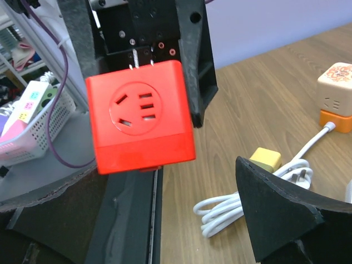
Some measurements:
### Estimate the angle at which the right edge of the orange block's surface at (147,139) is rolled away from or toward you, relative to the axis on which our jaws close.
7 degrees toward me.

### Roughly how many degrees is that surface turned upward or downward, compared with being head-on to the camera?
2 degrees upward.

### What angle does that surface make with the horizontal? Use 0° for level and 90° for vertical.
46 degrees.

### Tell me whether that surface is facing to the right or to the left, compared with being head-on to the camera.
To the left.

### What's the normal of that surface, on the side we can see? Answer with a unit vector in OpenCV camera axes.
(-0.14, -0.07, -0.99)

